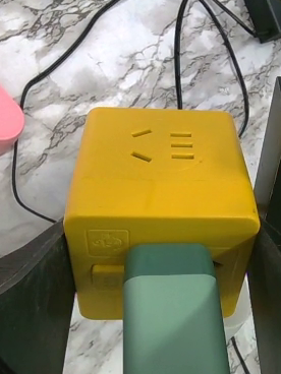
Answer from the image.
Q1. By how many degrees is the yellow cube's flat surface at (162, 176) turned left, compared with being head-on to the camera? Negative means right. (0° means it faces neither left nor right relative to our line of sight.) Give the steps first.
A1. Normal (right, down, forward): (0.00, -0.71, -0.70)
Result: -3

